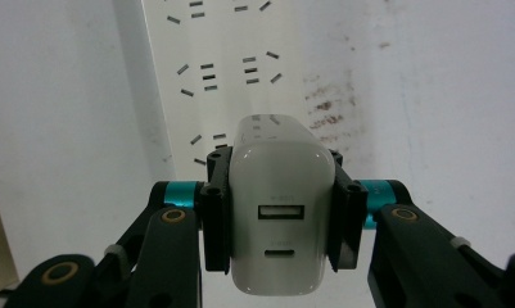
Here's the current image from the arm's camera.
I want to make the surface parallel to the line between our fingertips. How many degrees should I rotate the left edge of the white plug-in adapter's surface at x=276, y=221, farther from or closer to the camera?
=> 0°
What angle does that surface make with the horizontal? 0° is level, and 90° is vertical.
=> 8°
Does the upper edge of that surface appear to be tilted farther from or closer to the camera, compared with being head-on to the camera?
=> Closer to the camera
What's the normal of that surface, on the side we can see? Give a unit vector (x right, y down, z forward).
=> x=0.06, y=0.25, z=-0.97
